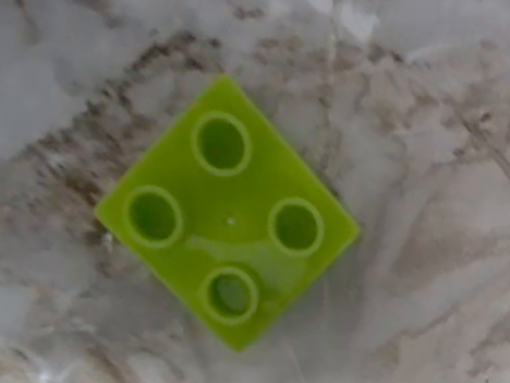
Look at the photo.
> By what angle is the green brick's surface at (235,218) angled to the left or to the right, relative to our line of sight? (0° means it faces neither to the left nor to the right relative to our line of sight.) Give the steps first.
Normal (right, down, forward): [-0.08, 0.02, -1.00]
Result: To the left by 6 degrees.
